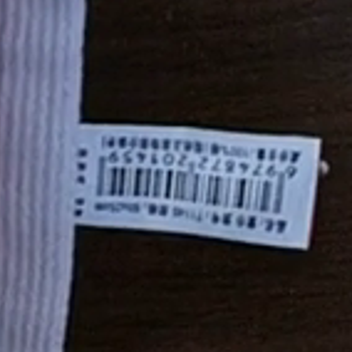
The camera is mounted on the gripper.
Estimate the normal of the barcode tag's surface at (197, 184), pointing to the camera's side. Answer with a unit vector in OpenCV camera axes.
[-0.05, 0.26, -0.97]
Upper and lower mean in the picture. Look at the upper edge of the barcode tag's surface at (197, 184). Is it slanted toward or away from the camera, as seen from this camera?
toward
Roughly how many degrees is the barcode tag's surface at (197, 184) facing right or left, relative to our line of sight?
left by 1 deg
